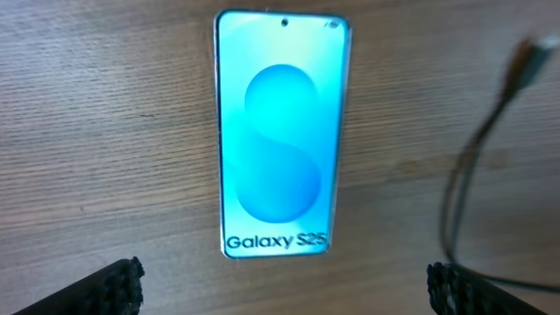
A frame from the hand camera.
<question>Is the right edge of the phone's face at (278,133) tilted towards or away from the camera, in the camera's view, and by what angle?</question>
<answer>6 degrees away from the camera</answer>
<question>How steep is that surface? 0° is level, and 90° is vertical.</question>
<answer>1 degree</answer>
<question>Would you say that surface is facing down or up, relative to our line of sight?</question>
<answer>Down</answer>
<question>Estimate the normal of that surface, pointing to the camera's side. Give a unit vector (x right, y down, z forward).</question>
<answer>[0.10, 0.30, -0.95]</answer>
